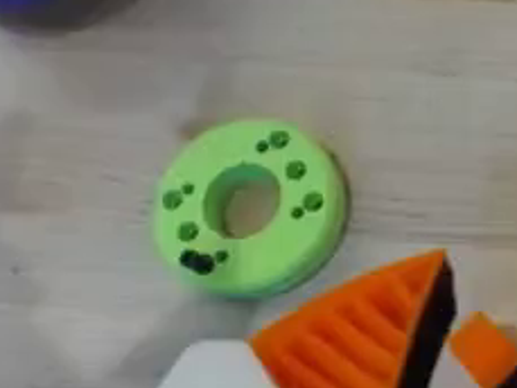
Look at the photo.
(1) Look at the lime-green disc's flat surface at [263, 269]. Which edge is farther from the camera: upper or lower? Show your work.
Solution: Normal (right, down, forward): (-0.39, -0.32, -0.86)
Result: Upper
